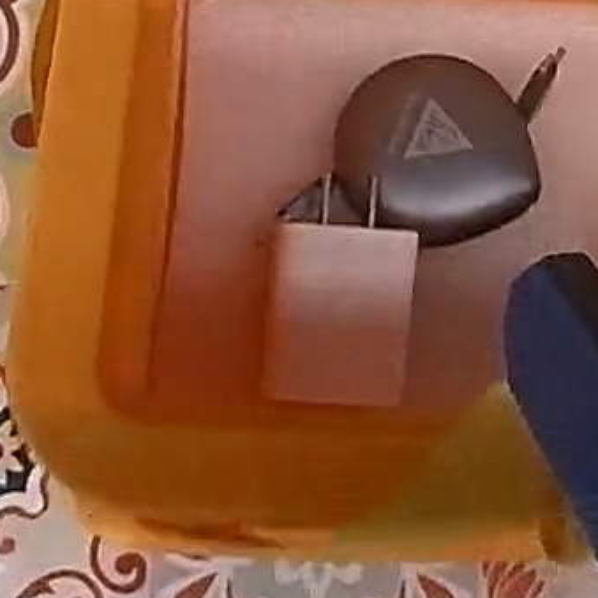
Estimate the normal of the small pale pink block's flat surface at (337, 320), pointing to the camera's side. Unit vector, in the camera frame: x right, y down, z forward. x=0.10, y=0.07, z=-0.99
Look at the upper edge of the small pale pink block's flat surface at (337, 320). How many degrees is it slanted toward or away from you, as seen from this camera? 5° toward me
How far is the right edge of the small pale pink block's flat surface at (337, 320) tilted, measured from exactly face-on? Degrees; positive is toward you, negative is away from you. -8
